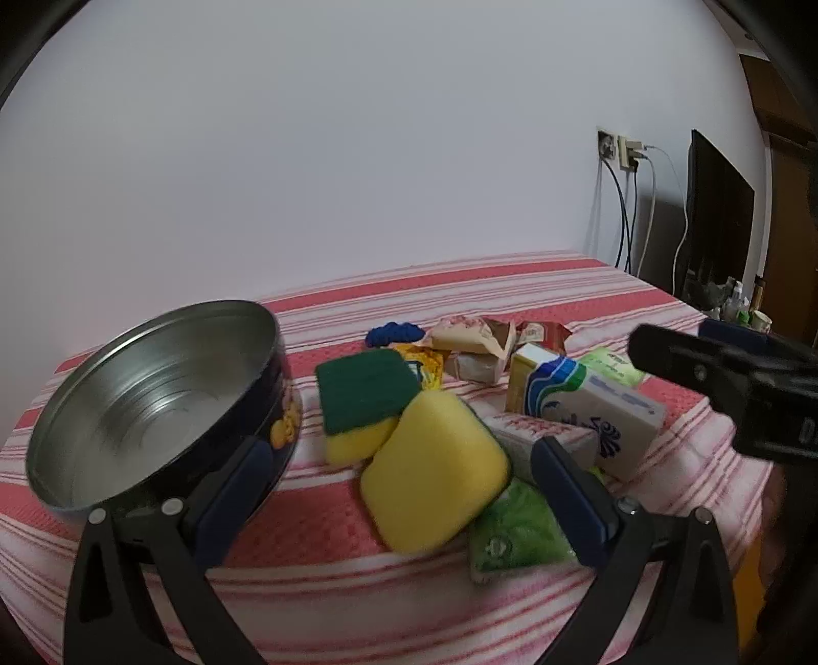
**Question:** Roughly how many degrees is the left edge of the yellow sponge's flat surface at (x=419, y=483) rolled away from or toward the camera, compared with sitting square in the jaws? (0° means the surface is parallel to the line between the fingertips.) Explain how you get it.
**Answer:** Normal (right, down, forward): [-0.71, -0.29, -0.64]
Line between the fingertips: [1.00, 0.01, 0.03]
Result: Away by 47 degrees

